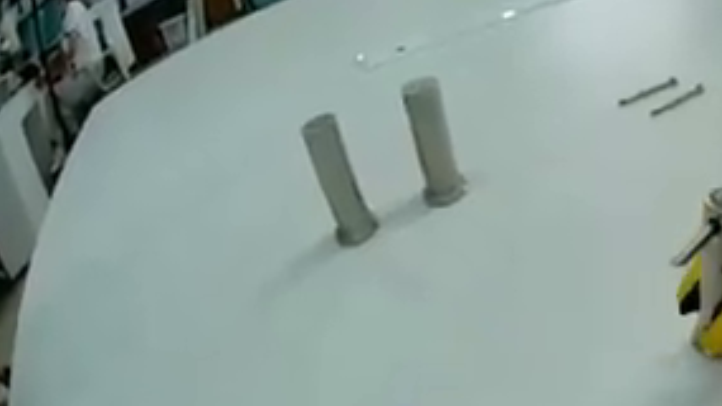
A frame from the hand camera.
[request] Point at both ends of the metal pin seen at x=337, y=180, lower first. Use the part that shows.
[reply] x=363, y=242 and x=314, y=118
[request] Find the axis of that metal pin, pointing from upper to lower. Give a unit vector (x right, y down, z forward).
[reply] x=0.36, y=0.79, z=0.49
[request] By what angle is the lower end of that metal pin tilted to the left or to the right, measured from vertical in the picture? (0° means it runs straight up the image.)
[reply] Right by 21°
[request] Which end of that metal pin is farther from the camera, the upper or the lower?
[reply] Lower
